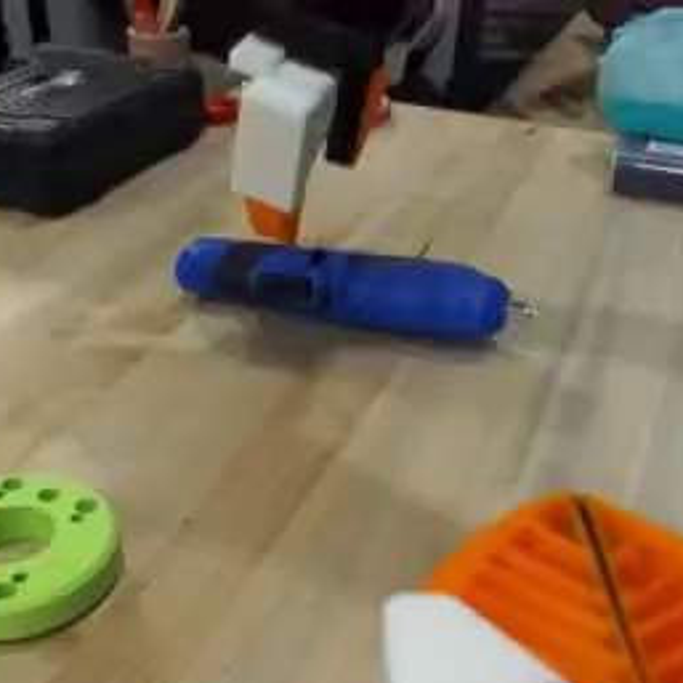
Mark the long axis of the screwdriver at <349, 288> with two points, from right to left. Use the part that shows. <520, 314> and <176, 262>
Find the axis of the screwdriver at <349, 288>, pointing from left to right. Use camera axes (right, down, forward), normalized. x=0.94, y=0.16, z=-0.30
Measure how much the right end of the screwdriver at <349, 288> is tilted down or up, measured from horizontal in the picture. 9 degrees down.
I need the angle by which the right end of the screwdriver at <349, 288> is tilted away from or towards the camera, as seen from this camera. 18 degrees towards.
